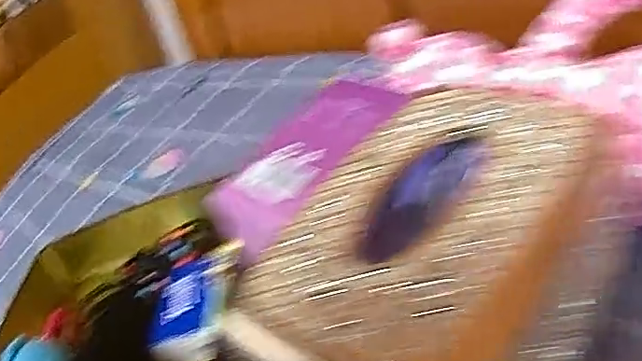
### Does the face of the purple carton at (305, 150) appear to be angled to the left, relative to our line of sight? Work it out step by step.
Normal (right, down, forward): (-0.26, -0.73, -0.64)
Result: Yes.

